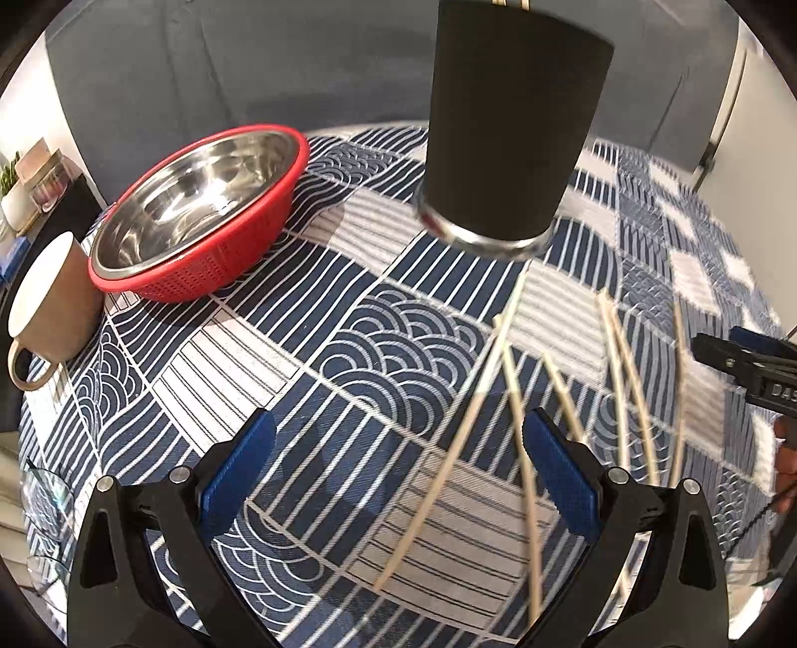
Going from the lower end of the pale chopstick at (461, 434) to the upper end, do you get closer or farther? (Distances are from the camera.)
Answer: farther
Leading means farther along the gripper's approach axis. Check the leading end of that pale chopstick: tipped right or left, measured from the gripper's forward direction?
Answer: right
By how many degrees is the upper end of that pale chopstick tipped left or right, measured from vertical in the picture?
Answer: 25° right
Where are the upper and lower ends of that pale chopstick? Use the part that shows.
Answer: (525, 266) and (376, 590)
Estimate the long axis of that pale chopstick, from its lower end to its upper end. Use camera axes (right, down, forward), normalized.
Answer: x=0.46, y=-0.74, z=0.48
